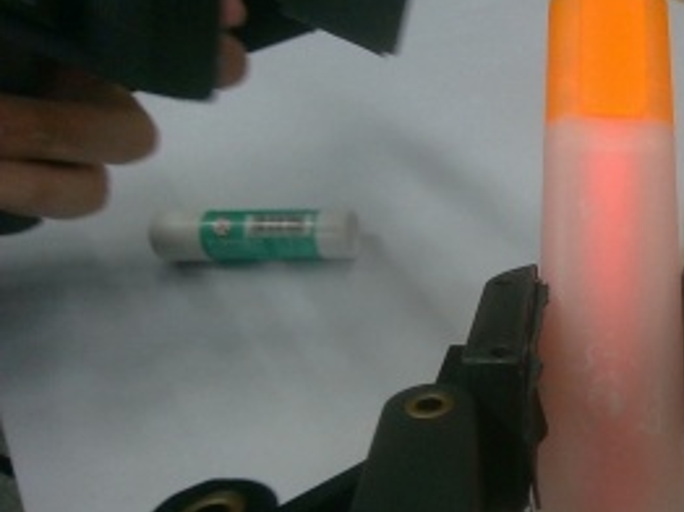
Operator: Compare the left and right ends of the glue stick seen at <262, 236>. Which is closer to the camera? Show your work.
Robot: Ends: left <150, 238>; right <358, 234>
Axis, right to left (right, down, forward): x=-0.94, y=0.02, z=0.35
Result: the right end
